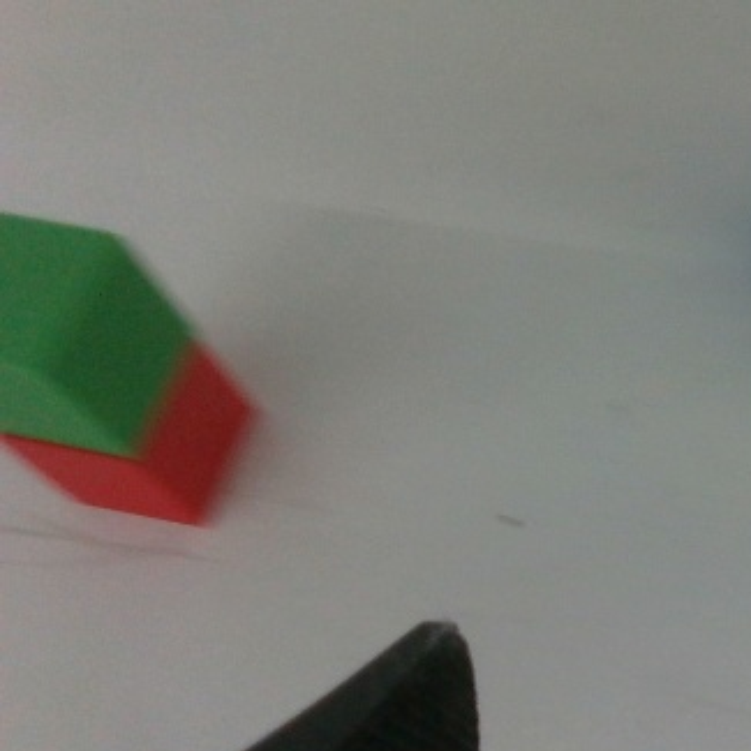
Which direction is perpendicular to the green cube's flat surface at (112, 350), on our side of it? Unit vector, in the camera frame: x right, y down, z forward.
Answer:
x=0.85, y=0.23, z=-0.48
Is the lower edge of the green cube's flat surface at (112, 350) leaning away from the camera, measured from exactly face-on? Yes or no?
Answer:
Yes
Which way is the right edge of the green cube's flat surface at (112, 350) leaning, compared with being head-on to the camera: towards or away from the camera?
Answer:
Away
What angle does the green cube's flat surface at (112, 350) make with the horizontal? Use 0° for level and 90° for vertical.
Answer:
88°
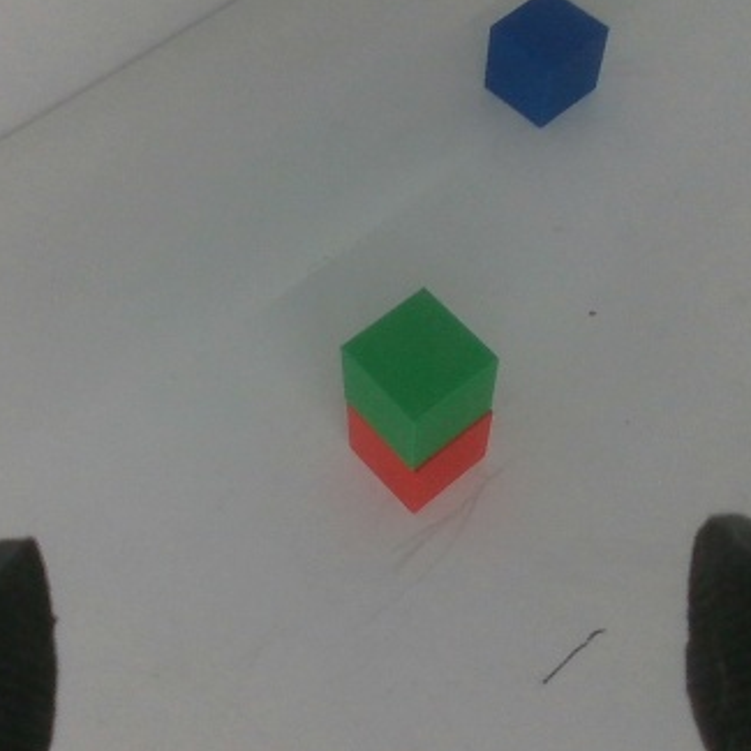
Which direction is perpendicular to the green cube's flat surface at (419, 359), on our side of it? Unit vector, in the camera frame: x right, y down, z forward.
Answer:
x=-0.03, y=-0.42, z=-0.91
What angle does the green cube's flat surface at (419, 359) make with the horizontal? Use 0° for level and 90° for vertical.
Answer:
7°
